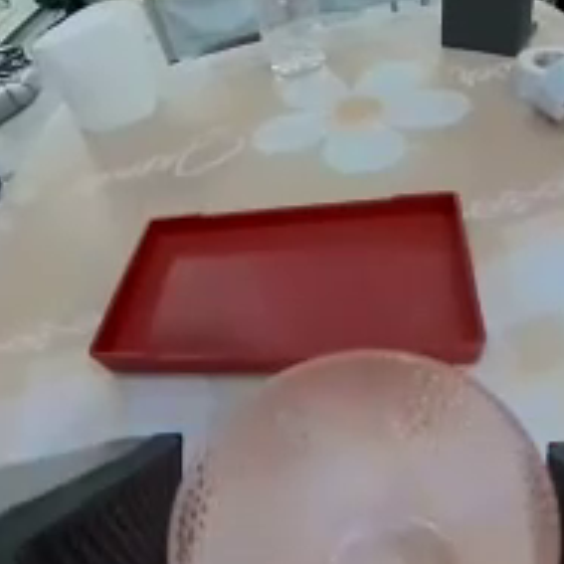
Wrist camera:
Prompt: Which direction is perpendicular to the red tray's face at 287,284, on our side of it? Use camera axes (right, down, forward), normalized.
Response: x=-0.27, y=-0.59, z=-0.76

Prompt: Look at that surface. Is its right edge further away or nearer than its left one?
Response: Nearer

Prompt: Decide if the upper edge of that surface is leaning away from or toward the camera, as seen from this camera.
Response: Away

